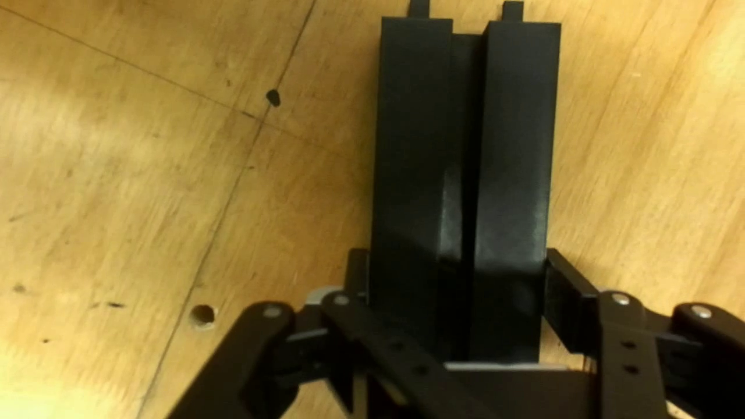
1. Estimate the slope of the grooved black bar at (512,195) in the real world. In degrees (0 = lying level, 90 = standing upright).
0°.
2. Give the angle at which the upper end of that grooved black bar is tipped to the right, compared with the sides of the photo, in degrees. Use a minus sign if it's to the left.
3
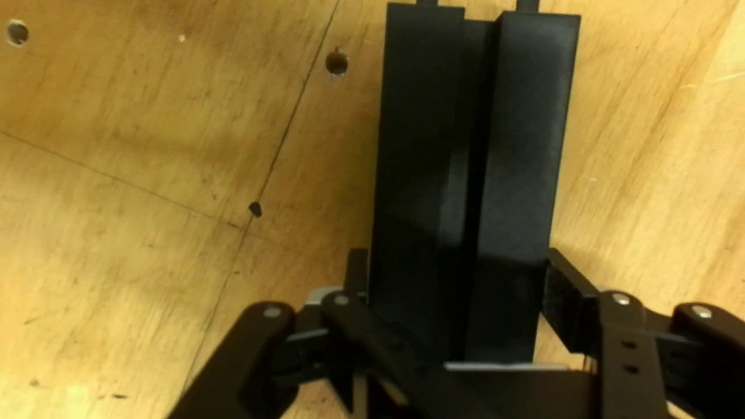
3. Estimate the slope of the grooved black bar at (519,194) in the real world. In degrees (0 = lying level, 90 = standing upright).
6°.
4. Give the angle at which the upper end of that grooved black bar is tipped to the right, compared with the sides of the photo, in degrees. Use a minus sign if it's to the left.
7
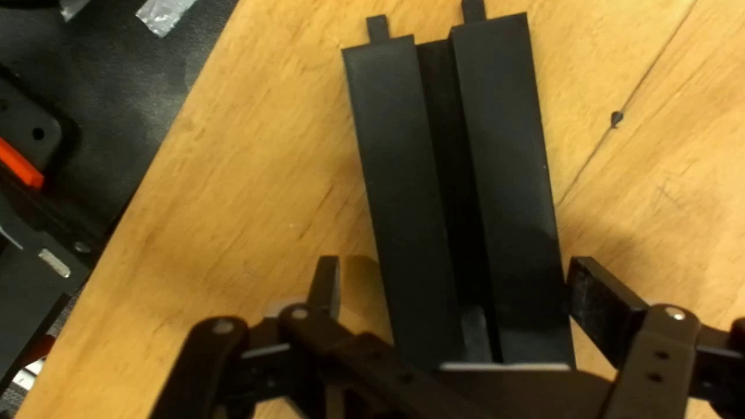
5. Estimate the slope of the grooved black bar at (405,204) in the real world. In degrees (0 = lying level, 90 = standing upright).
1°.
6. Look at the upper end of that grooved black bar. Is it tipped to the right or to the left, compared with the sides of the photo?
To the left.
